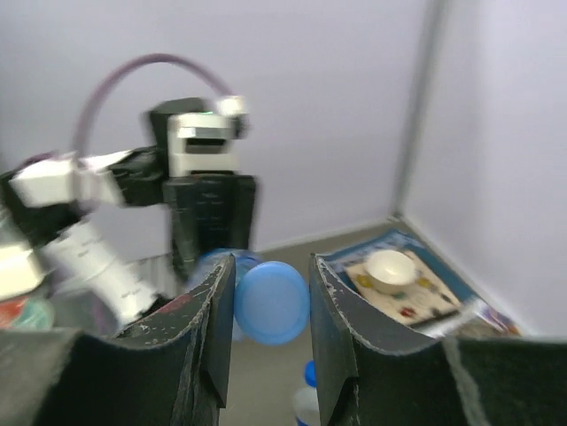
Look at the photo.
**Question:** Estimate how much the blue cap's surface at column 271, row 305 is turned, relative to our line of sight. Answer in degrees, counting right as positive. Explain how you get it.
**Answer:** Normal (right, down, forward): (0.10, -0.04, -0.99)
Result: 4

